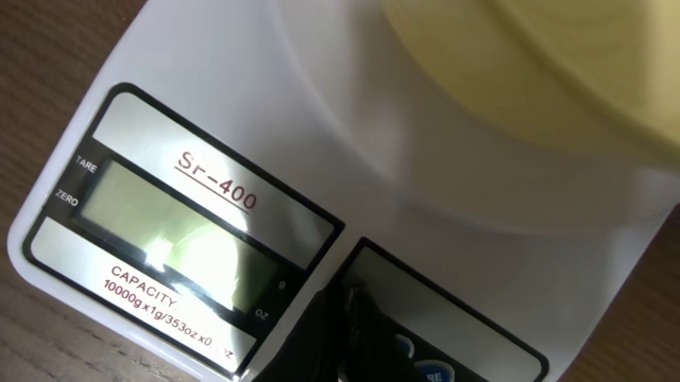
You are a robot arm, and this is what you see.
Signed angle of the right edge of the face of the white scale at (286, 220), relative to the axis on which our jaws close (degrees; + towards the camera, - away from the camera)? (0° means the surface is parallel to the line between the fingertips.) -2
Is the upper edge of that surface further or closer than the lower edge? closer
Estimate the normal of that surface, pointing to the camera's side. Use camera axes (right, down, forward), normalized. x=0.03, y=0.14, z=-0.99
